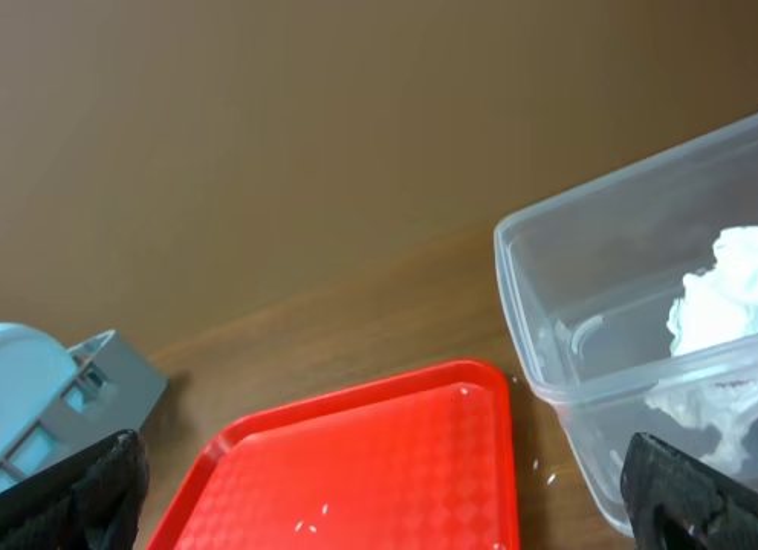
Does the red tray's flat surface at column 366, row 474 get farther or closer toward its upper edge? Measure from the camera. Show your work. Normal (right, down, forward): (-0.46, -0.78, -0.42)
Result: farther
